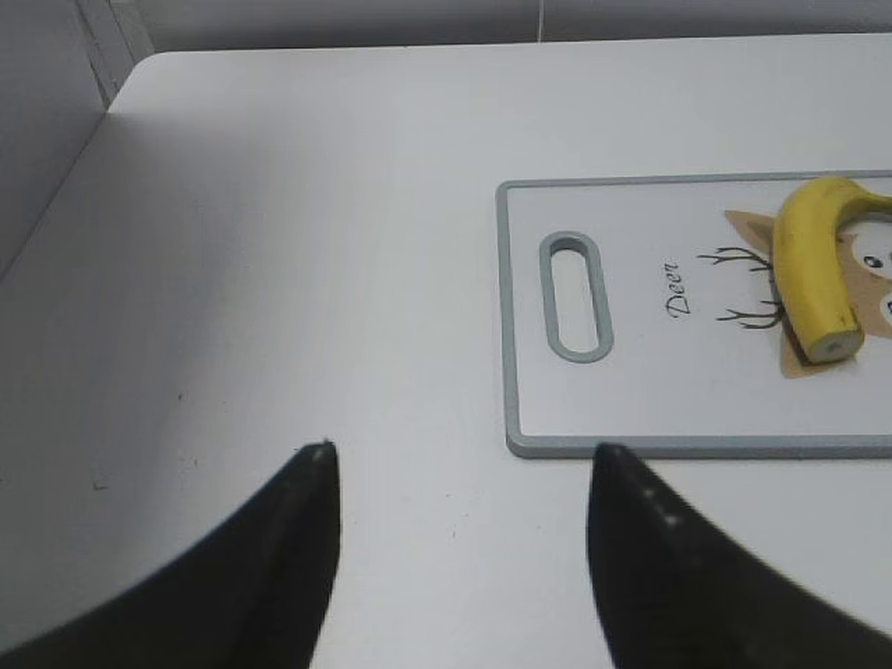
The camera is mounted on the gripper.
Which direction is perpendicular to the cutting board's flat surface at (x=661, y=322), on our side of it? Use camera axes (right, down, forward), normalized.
x=-0.06, y=-0.61, z=-0.79
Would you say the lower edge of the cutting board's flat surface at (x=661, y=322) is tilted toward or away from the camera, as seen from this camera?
Toward the camera
